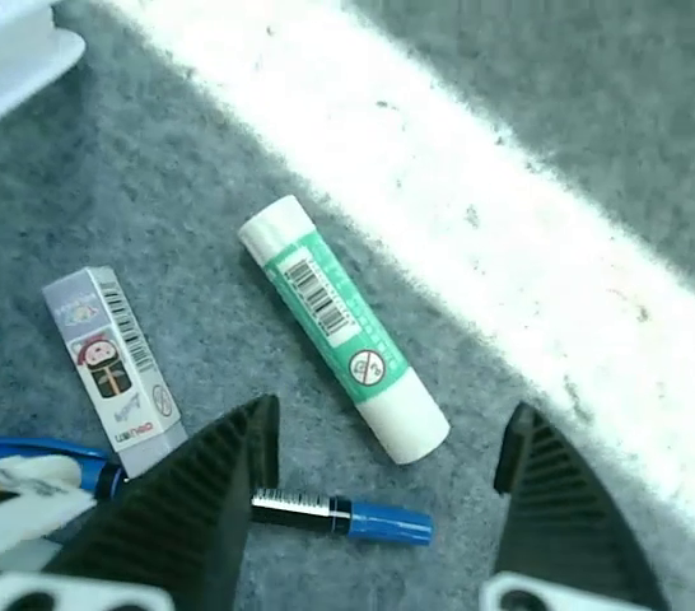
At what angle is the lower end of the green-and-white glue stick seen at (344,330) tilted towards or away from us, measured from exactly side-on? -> 5° away
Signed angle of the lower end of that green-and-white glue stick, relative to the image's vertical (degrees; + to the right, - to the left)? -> 34
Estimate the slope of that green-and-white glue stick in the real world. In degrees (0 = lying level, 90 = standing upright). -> 2°
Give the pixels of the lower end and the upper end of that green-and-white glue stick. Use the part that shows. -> (429,454) and (262,210)
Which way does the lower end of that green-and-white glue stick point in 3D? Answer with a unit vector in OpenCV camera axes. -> x=0.56, y=0.82, z=0.04
